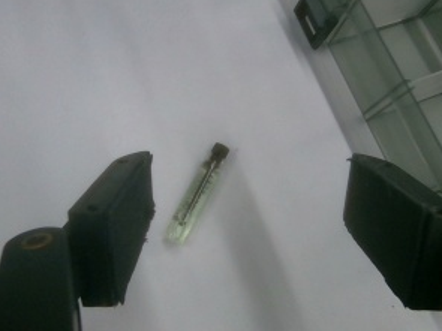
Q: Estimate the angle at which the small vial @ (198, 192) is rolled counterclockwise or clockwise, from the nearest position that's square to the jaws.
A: 30 deg clockwise
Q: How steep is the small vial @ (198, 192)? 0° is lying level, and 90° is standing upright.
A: 3 deg
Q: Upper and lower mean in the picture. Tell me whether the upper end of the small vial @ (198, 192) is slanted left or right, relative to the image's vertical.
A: Right
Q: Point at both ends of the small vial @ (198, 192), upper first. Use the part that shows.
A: (223, 144) and (173, 241)
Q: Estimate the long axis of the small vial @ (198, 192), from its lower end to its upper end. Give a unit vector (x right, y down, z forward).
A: [0.45, -0.88, 0.16]
